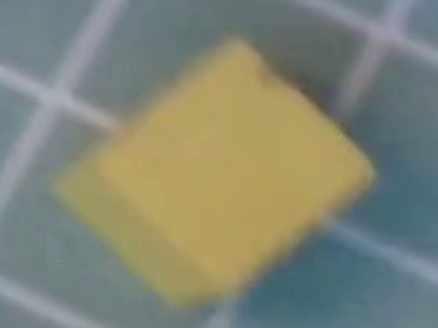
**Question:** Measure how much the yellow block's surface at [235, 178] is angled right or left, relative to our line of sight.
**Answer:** 15° right

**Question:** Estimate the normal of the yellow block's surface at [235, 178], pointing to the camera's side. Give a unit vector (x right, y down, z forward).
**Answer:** (0.25, -0.17, -0.95)

